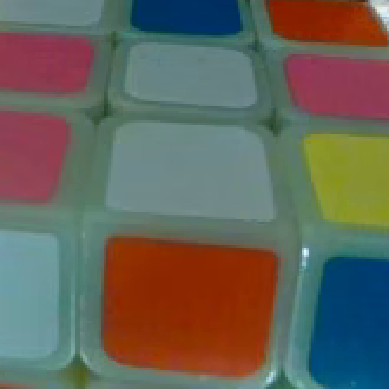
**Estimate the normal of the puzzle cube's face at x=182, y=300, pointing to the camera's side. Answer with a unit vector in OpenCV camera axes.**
[0.01, 0.54, -0.84]

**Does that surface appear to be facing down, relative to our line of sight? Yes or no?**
Yes.

